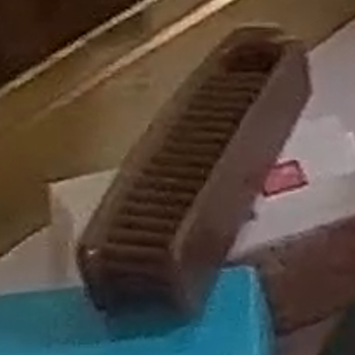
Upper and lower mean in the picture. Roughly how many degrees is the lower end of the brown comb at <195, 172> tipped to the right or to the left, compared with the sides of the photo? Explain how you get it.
Ends: lower <111, 315>; upper <284, 31>
Result: 31° to the left
